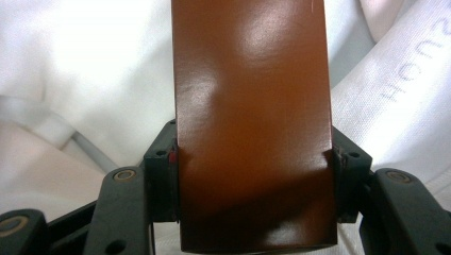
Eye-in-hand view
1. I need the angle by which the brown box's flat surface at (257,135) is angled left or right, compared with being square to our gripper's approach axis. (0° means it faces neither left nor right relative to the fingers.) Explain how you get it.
Normal (right, down, forward): [-0.05, -0.09, -0.99]
Fingers: [0.00, -0.30, 0.95]
Result: left by 3 degrees
